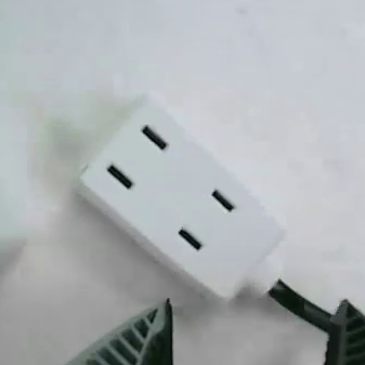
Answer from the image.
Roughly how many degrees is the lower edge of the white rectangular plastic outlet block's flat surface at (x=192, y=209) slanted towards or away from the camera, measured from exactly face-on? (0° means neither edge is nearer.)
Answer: 4° towards.
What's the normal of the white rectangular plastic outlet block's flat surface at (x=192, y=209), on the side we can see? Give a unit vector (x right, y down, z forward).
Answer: [0.12, -0.13, -0.98]
